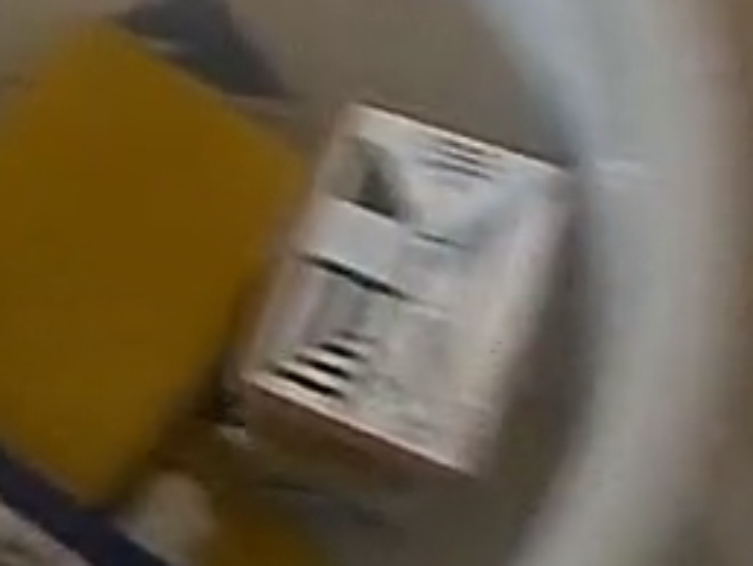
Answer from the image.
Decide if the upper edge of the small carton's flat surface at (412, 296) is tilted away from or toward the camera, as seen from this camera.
Away.

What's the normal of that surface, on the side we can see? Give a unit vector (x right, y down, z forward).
x=-0.01, y=-0.22, z=-0.98

